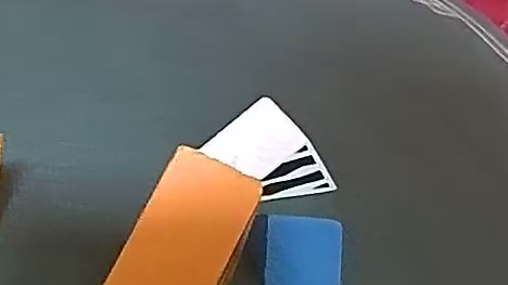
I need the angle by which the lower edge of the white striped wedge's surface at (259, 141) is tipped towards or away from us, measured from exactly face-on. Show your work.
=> Normal (right, down, forward): [-0.34, -0.48, -0.81]
Result: 31° towards
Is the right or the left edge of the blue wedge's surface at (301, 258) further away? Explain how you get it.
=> Normal (right, down, forward): [0.39, -0.25, -0.89]
Result: right
